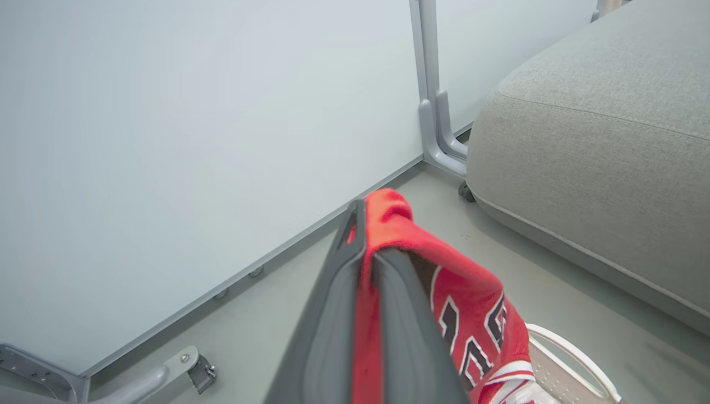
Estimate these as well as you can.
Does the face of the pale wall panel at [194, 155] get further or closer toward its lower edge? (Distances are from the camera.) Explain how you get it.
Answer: Normal (right, down, forward): x=0.56, y=0.42, z=-0.71
Result: Further.
